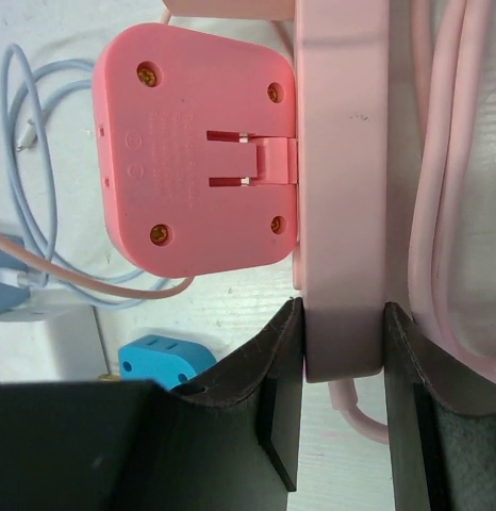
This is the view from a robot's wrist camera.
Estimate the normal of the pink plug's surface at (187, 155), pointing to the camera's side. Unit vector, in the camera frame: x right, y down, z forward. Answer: (0.40, 0.15, -0.91)
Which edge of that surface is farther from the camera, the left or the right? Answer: Right.
